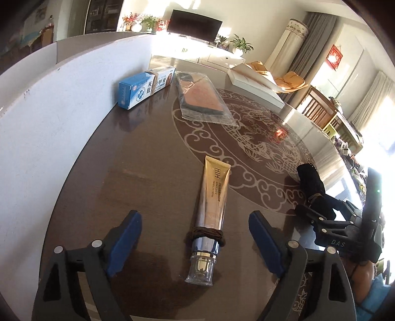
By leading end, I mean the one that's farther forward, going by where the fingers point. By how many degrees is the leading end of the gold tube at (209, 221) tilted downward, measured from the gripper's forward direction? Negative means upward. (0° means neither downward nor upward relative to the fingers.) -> -30
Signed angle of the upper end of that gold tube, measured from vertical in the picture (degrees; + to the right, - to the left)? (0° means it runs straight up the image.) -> 9
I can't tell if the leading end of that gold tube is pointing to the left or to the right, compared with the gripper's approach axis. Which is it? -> Right
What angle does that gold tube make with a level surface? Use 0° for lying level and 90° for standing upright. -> 5 degrees
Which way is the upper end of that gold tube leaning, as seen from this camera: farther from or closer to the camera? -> Farther
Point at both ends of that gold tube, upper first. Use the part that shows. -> (218, 157) and (198, 285)
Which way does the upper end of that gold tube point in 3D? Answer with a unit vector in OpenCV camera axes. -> (0.17, -0.65, 0.74)
